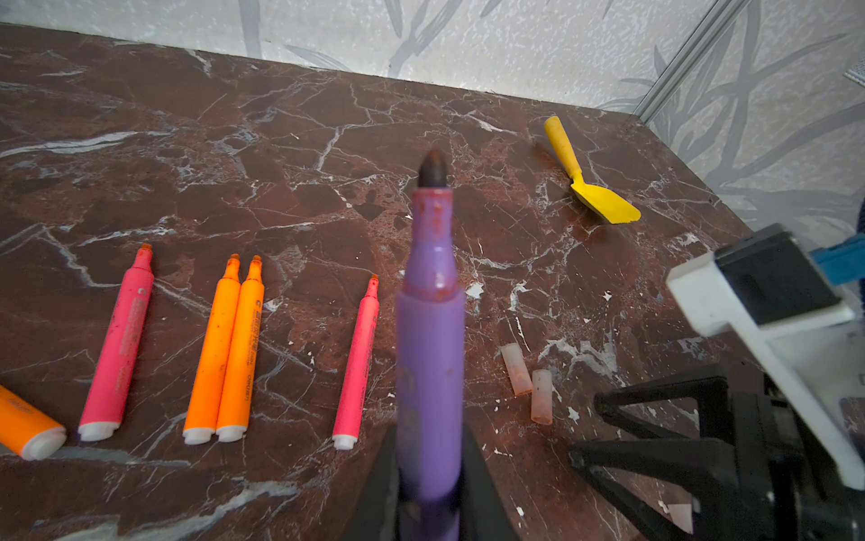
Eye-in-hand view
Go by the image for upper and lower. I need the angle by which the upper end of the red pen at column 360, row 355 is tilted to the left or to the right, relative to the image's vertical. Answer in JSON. {"direction": "right", "degrees": 11}
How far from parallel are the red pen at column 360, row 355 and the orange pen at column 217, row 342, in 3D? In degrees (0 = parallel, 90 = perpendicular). 14 degrees.
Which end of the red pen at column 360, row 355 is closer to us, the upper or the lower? The lower end.
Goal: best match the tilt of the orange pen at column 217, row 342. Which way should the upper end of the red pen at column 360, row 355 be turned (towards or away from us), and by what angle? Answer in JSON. {"turn": "none", "degrees": 0}
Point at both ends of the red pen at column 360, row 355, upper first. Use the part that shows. column 375, row 274 and column 342, row 450
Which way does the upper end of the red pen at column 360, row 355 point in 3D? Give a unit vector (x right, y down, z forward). (0.05, -0.80, 0.60)
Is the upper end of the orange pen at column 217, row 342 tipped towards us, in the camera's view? No.
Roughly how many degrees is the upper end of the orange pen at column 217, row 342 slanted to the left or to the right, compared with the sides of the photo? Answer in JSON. {"direction": "right", "degrees": 11}
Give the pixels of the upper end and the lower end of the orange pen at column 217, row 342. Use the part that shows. column 234, row 253 and column 197, row 444
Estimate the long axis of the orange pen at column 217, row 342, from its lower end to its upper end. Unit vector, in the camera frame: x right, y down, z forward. (-0.19, -0.81, 0.55)
